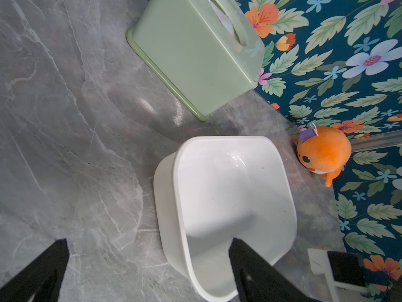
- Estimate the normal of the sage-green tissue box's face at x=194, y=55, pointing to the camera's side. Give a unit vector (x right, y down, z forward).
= [-0.27, 0.74, -0.62]
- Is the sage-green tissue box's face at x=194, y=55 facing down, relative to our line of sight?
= yep
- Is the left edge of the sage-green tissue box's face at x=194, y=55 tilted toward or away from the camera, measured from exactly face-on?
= away
